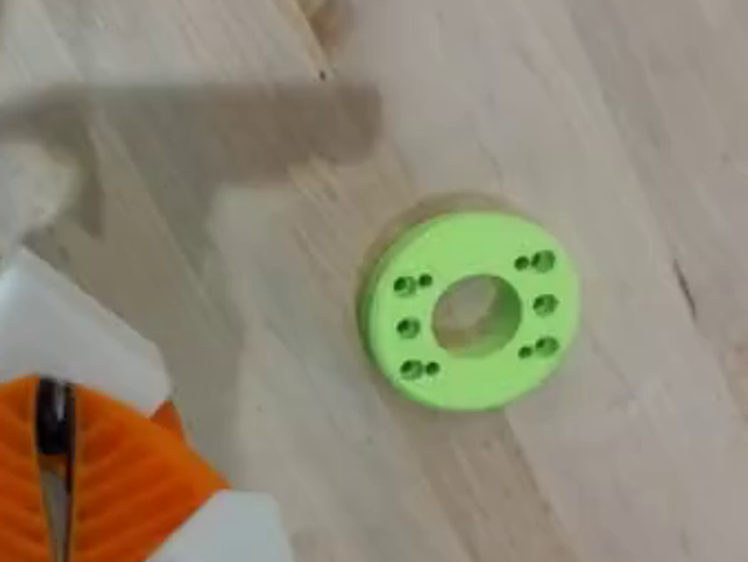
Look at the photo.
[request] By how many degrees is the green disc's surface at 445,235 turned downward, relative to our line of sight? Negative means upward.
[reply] 8
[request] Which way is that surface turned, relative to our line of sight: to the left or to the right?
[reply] right
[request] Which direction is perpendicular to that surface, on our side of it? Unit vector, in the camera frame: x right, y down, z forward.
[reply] [0.31, 0.17, -0.94]
